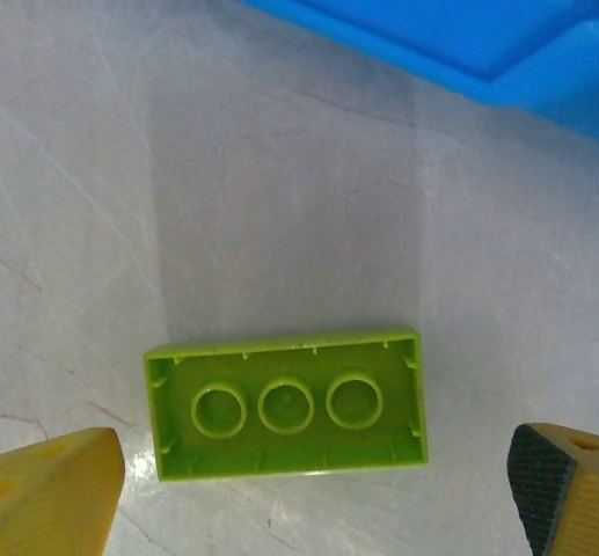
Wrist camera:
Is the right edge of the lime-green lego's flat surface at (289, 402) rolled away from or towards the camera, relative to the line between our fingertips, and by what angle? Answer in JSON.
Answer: {"direction": "towards", "degrees": 2}
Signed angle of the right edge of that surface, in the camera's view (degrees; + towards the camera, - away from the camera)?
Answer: 6
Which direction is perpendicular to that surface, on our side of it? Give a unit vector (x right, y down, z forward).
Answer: x=-0.07, y=0.05, z=-1.00
